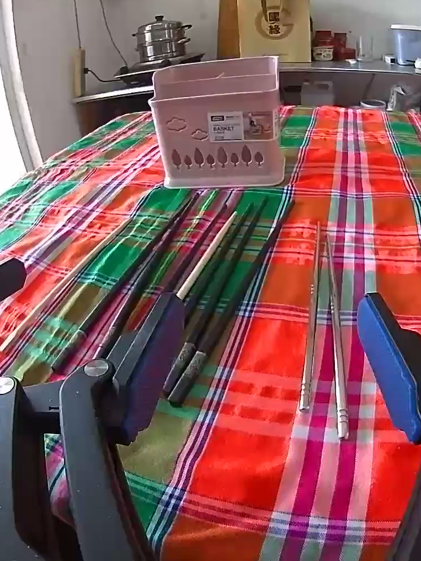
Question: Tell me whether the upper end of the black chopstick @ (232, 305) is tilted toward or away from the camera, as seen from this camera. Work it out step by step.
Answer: Ends: upper (293, 203); lower (170, 404)
Axis, lower to upper (right, down, forward): x=0.47, y=-0.65, z=0.60
Result: Away

